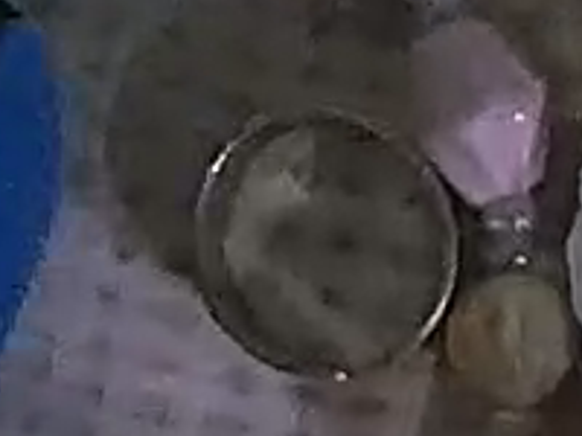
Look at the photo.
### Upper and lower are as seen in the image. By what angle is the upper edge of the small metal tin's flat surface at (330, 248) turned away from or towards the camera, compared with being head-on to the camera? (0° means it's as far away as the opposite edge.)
3° towards the camera

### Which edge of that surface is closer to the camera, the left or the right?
The right edge

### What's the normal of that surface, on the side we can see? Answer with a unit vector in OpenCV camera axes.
x=-0.28, y=0.04, z=-0.96

